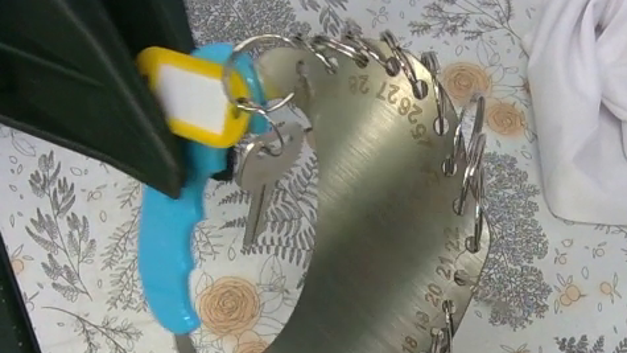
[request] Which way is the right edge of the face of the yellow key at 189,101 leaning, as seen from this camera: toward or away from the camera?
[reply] toward
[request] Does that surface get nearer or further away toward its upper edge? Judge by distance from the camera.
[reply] nearer
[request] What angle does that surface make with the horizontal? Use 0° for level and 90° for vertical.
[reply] 55°
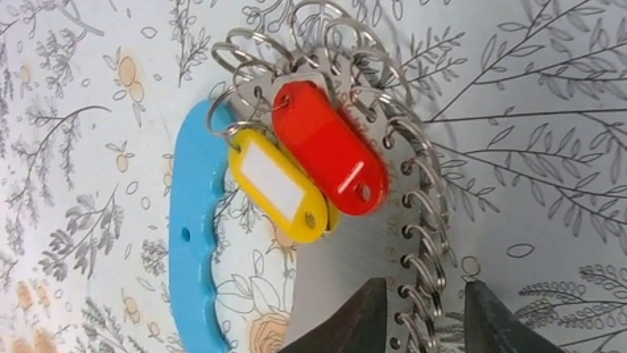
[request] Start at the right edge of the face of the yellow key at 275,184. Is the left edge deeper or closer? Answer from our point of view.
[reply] deeper
